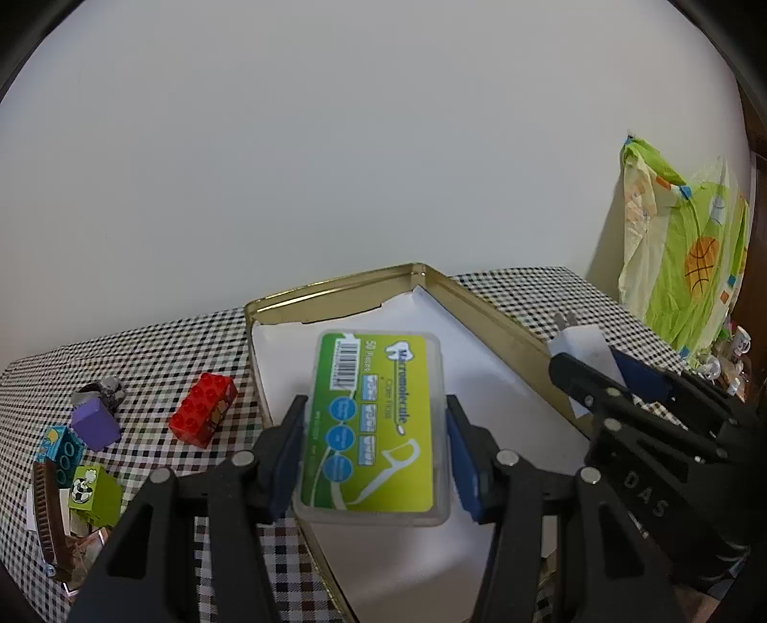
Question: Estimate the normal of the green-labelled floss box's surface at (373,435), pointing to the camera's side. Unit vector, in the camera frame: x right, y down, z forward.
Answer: x=-0.01, y=-0.64, z=-0.77

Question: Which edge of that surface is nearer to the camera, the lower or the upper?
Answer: lower

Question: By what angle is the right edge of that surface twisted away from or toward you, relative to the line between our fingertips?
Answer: 2° toward

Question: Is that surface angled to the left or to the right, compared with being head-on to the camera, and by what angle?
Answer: 2° left

